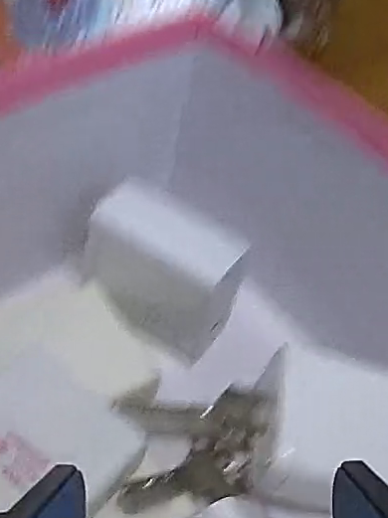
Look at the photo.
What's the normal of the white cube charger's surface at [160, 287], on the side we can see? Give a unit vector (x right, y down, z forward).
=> x=-0.51, y=0.49, z=-0.70
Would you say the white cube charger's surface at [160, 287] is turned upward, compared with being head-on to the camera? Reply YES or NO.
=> NO
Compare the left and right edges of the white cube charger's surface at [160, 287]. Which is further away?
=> The left edge
